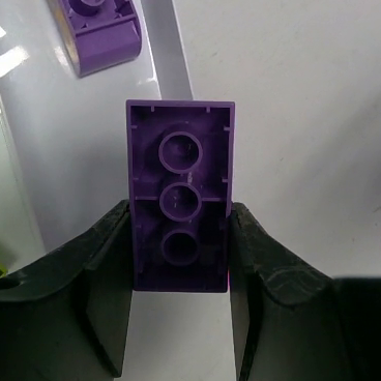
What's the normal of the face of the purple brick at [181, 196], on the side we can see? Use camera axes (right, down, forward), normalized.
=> (0.02, 0.26, -0.97)
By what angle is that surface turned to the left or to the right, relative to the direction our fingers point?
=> 4° to the right
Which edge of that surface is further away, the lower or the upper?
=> the lower edge
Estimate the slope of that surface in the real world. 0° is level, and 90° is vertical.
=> 26°
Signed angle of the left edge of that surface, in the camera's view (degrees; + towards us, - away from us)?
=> 0
